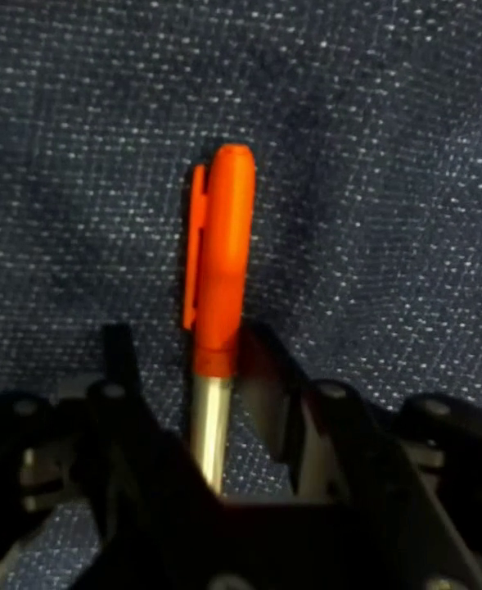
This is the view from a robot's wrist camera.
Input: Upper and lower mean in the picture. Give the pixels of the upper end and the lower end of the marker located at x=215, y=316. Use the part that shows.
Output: x=225, y=144 and x=204, y=490
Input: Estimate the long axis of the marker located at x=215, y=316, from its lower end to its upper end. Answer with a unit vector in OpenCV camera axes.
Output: (0.07, -0.96, -0.27)
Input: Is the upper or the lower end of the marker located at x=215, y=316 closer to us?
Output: the upper end
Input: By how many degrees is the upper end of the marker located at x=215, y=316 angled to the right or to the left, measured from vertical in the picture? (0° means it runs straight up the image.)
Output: to the right by 3 deg
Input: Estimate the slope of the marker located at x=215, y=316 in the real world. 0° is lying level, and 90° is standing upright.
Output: 2 deg
